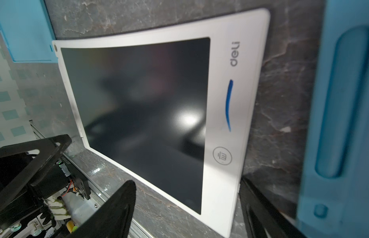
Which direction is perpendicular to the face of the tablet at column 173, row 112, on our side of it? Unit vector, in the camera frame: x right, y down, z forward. (-0.52, 0.33, -0.79)
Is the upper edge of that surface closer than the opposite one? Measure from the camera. Yes
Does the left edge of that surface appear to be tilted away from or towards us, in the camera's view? Away
